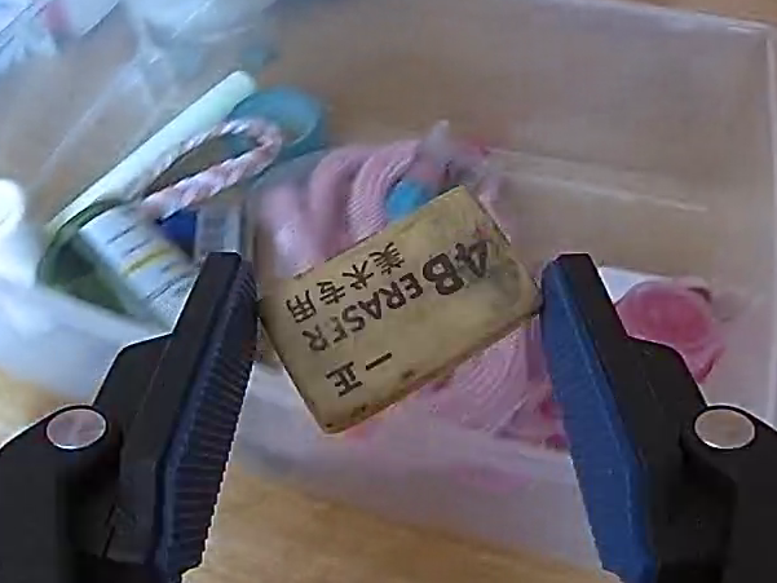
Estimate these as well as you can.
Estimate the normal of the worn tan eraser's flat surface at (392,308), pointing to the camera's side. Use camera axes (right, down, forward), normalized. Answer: (0.01, -0.27, -0.96)
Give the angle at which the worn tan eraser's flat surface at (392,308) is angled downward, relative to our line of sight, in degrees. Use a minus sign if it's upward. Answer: -14
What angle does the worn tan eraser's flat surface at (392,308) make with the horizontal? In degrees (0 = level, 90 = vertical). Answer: 20°
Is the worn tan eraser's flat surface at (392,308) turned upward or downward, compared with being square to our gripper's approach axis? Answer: Upward
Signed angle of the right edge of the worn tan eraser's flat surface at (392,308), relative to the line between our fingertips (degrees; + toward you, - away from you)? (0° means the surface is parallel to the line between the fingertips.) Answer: -1
